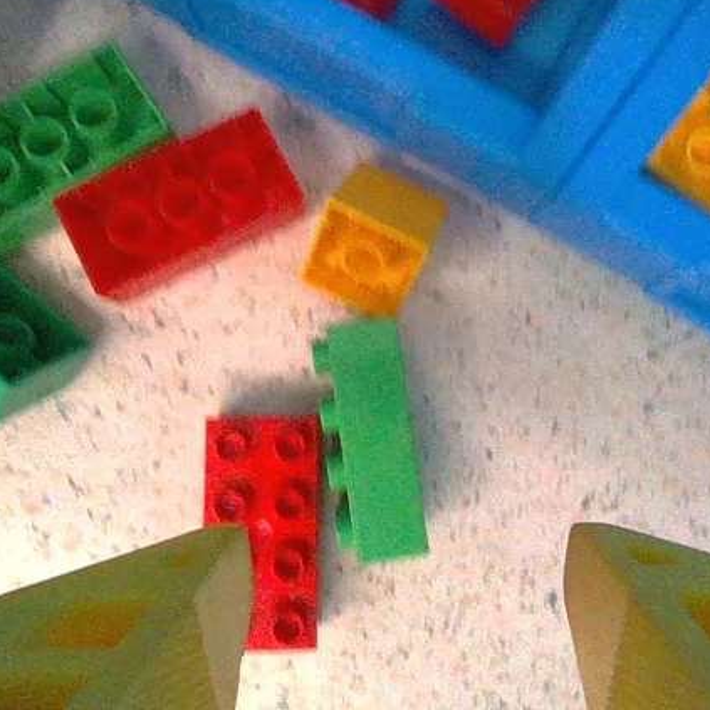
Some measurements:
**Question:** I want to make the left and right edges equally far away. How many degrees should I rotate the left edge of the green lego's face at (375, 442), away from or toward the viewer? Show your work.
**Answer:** Normal (right, down, forward): [0.02, -0.06, -1.00]
Result: turn it away from the viewer by 3°

